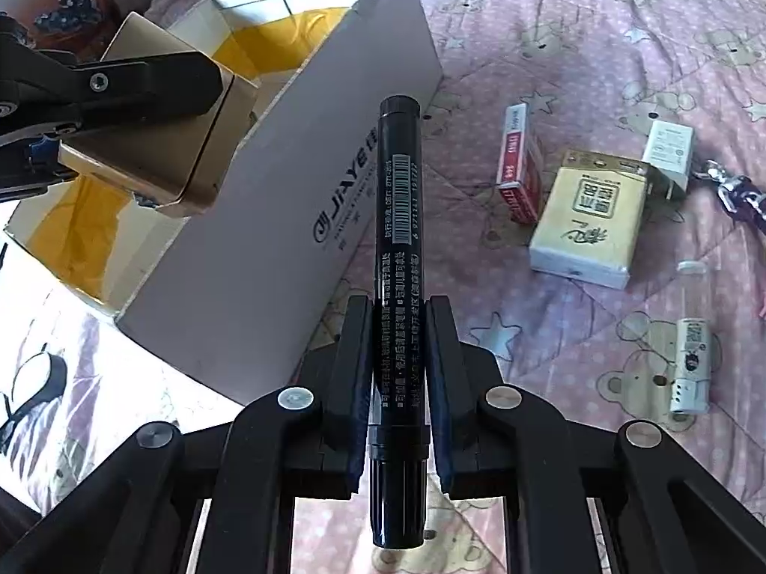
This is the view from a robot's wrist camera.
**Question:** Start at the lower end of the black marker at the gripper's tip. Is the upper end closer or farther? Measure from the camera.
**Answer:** farther

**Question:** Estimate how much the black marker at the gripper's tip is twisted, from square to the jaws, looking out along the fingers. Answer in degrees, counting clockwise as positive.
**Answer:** 0

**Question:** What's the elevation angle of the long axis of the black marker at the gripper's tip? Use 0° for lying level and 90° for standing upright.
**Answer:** 12°

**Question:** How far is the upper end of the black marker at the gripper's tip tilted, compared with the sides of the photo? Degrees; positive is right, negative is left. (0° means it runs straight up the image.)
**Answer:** 0

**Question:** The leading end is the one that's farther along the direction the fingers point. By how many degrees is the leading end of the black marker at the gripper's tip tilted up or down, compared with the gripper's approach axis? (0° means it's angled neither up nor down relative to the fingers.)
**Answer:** up by 46°

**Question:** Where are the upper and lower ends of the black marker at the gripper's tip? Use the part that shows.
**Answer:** (398, 96) and (397, 548)

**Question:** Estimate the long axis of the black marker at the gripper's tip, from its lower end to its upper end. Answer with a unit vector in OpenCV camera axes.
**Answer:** [0.02, -0.96, 0.29]

